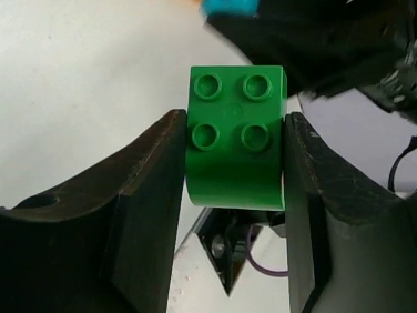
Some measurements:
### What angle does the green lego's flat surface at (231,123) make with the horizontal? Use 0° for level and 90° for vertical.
64°

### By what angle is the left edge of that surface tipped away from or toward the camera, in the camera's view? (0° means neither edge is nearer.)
Away from the camera by 6°

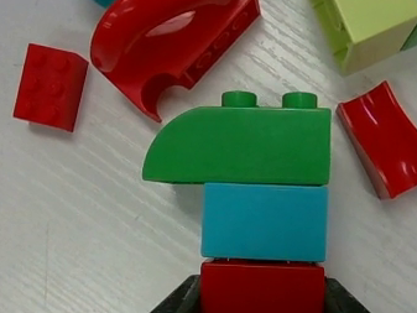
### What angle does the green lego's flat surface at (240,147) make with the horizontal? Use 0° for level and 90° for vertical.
2°

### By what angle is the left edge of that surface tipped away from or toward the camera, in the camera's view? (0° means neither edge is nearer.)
Away from the camera by 6°

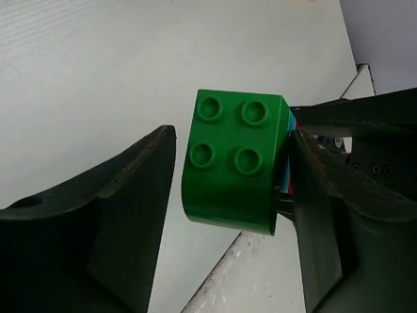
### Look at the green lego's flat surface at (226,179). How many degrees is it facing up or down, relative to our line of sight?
0°

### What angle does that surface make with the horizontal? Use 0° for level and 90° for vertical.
61°

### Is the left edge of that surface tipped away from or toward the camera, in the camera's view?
Away from the camera

